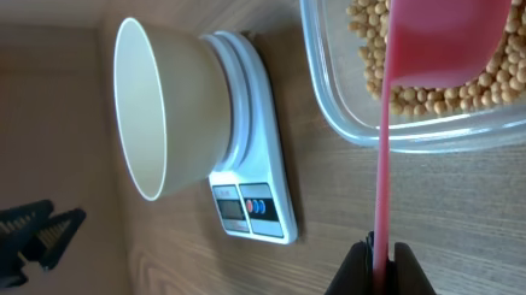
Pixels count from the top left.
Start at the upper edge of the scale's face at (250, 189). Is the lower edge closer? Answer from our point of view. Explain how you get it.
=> Normal (right, down, forward): (-0.85, 0.25, -0.46)
Result: No
